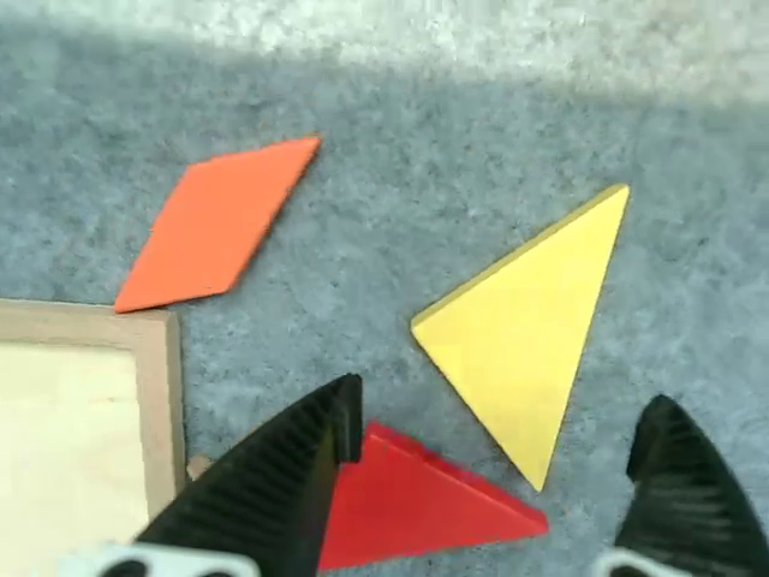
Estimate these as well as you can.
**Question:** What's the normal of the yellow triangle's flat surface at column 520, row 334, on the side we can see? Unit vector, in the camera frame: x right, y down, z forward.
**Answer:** (-0.02, 0.30, -0.96)

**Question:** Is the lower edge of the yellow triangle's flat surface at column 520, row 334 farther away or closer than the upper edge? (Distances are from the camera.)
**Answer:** Farther away.

